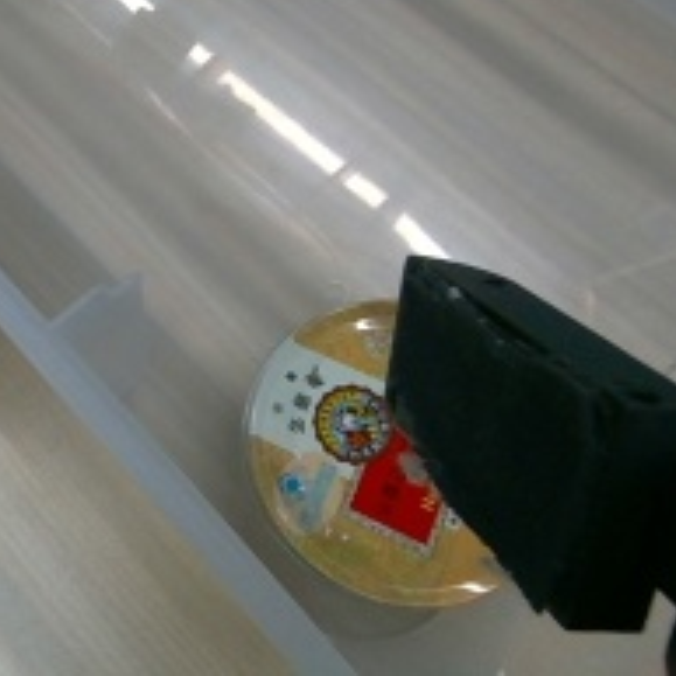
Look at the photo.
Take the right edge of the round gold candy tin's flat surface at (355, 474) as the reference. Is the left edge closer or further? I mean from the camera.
closer
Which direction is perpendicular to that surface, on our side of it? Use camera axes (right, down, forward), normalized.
[0.19, -0.24, -0.95]
